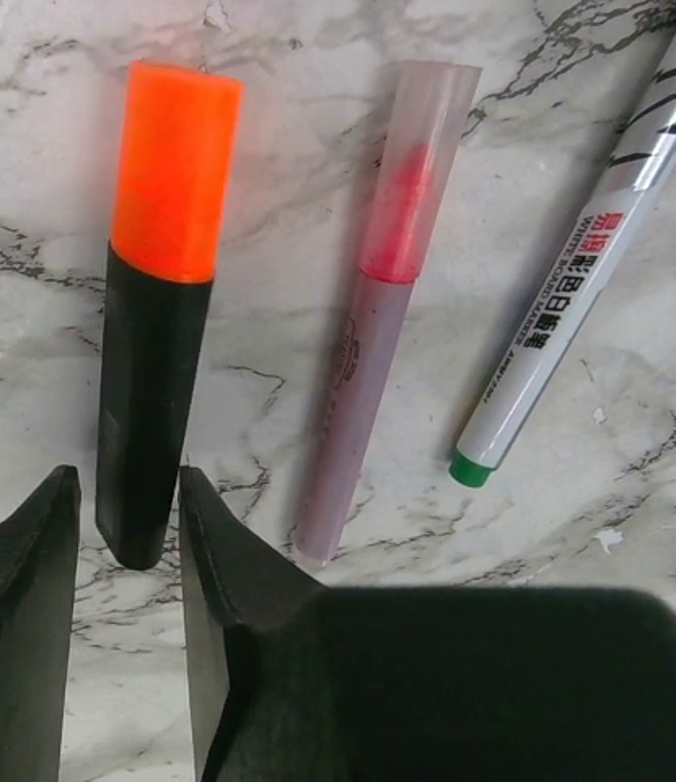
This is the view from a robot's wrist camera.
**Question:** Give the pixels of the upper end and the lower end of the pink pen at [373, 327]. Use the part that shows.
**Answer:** [441, 63] and [312, 560]

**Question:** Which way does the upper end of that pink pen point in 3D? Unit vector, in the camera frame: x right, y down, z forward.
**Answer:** [0.21, -0.87, -0.45]

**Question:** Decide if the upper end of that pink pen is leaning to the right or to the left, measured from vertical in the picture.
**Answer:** right

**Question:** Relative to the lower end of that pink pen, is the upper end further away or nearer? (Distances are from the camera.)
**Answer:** nearer

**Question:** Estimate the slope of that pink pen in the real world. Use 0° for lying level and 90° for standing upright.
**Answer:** 1°

